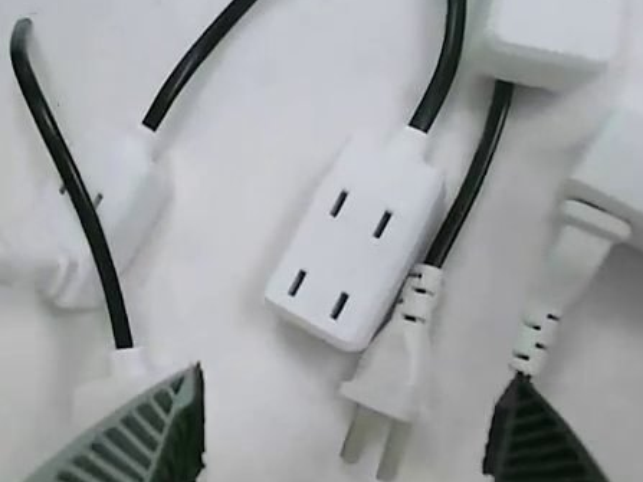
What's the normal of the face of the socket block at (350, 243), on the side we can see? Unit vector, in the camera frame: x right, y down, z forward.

[-0.15, -0.08, -0.98]

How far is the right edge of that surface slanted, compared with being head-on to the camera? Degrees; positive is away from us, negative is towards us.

-6

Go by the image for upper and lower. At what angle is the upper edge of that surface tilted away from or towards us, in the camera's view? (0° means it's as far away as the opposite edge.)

4 degrees away from us

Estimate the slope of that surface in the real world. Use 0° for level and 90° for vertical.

5 degrees

